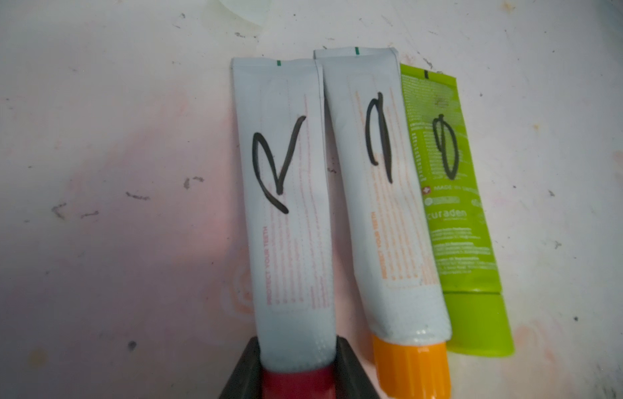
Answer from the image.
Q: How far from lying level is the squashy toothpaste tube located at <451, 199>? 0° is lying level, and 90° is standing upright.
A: 8°
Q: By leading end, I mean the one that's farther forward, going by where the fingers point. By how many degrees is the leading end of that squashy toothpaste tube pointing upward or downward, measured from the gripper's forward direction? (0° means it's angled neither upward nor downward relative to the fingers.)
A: 42° up
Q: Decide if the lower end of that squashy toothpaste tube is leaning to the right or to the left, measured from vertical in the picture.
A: right
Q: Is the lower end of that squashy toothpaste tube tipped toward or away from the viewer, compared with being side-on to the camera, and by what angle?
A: 27° toward
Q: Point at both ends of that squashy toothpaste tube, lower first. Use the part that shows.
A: <483, 356> and <422, 54>
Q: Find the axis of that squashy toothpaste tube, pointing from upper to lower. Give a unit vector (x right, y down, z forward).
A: (-0.02, 0.91, -0.41)
